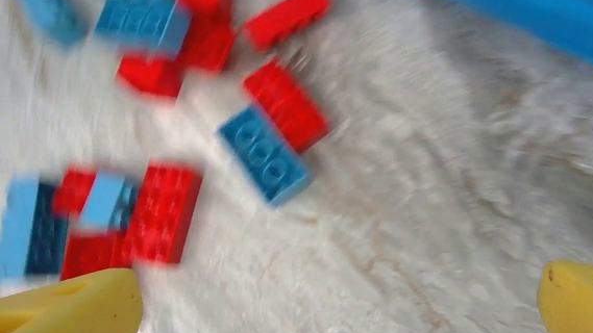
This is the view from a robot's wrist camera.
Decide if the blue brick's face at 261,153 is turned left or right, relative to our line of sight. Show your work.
Normal (right, down, forward): (-0.16, -0.21, -0.96)
Result: left
